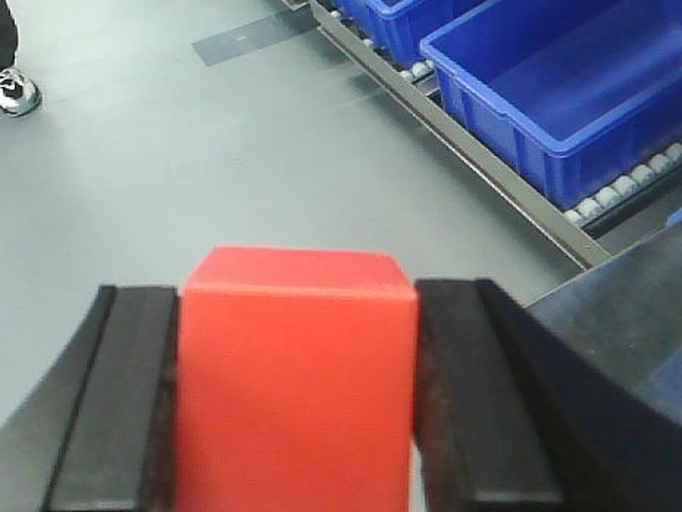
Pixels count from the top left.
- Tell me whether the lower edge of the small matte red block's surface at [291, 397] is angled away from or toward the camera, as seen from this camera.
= away from the camera
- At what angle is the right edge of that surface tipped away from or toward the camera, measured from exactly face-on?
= away from the camera by 4 deg
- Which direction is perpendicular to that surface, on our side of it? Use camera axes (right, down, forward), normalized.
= (0.13, 0.29, -0.95)
